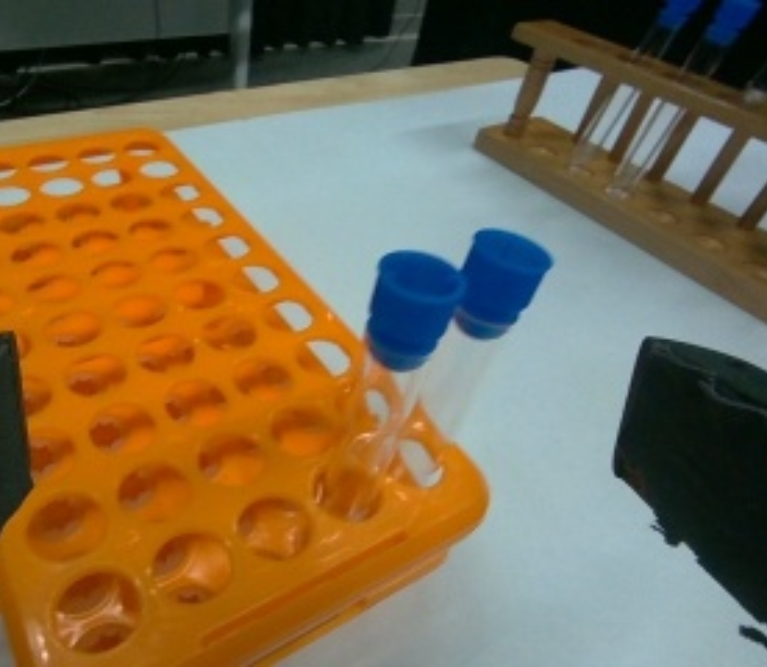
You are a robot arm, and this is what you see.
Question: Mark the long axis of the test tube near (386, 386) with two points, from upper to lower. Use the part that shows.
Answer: (428, 254) and (343, 518)

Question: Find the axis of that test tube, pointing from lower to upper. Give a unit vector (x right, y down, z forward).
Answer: x=0.18, y=-0.65, z=-0.74

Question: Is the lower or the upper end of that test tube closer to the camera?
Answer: upper

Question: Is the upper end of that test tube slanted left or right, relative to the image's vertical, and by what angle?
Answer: 18° right

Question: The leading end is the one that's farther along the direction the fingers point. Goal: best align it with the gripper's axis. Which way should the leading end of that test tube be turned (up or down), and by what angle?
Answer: turn it 58° up

